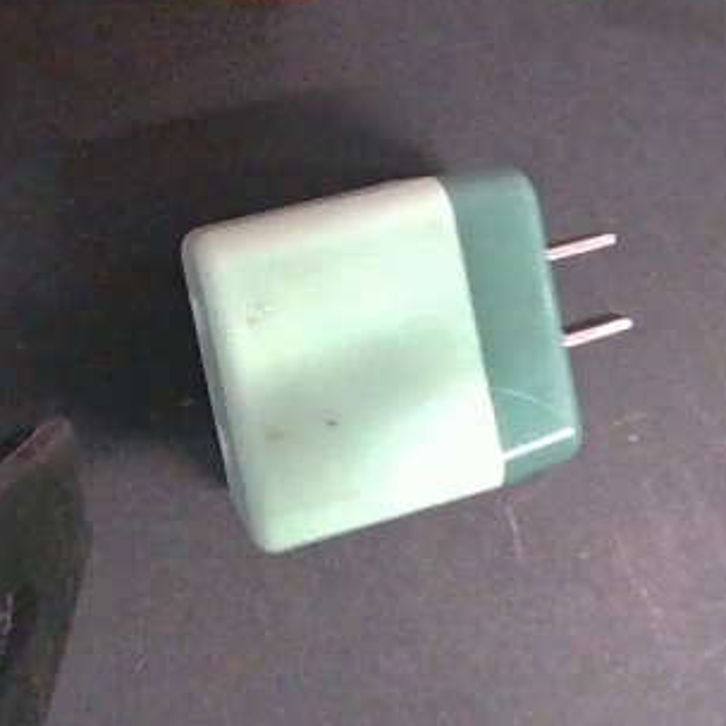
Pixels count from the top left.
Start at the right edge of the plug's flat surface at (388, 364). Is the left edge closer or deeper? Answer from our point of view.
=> closer
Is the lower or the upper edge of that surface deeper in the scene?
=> lower
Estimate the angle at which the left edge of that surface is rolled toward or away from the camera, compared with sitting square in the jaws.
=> toward by 20 degrees
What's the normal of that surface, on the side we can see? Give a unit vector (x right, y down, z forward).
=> (0.28, 0.15, -0.95)
